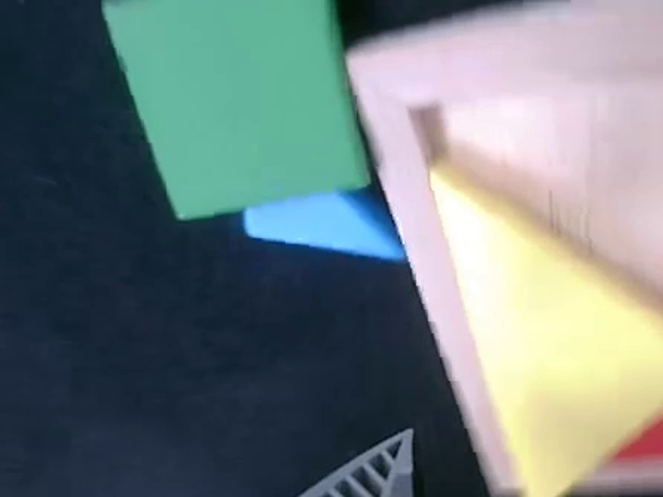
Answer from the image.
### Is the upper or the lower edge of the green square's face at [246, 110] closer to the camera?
Upper

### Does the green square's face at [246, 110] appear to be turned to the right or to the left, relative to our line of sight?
Left

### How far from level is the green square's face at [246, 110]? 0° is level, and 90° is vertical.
10 degrees

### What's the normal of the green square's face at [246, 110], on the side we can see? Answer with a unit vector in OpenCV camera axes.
x=-0.34, y=0.39, z=-0.86

